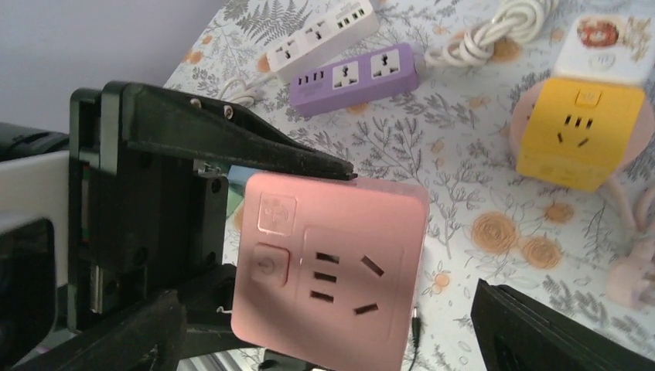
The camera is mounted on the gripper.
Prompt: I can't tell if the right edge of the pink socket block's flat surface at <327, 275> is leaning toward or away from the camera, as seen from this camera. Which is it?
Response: Toward.

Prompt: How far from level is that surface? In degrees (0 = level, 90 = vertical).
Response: 24°.

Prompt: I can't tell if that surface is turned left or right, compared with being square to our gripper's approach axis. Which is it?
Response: Left.

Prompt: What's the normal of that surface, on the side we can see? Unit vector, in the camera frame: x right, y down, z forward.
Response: x=-0.30, y=0.05, z=-0.95

